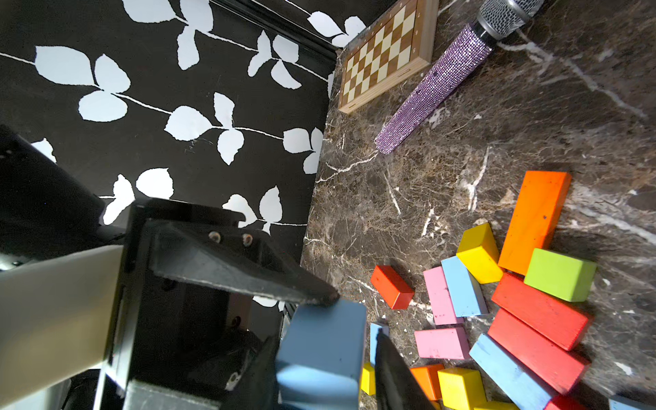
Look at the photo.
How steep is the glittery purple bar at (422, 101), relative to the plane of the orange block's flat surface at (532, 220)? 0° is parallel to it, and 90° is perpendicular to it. 3 degrees
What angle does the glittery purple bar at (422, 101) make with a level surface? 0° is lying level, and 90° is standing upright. 3 degrees
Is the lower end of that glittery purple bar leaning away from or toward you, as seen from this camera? away
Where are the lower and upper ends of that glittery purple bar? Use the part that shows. (379, 150) and (480, 37)
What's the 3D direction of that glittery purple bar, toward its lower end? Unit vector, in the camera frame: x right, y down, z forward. [-0.43, 0.46, 0.78]
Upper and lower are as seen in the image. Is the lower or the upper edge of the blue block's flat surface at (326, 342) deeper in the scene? upper
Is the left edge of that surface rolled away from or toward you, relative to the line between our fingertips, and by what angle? toward by 1 degree
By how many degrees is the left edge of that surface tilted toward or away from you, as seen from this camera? toward by 2 degrees
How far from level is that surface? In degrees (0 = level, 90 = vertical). 73 degrees
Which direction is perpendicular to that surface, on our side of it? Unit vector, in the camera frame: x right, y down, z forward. [0.03, -0.91, -0.41]
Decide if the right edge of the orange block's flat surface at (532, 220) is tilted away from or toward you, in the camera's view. toward
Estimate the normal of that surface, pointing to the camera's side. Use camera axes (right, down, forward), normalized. [-0.88, -0.16, -0.45]
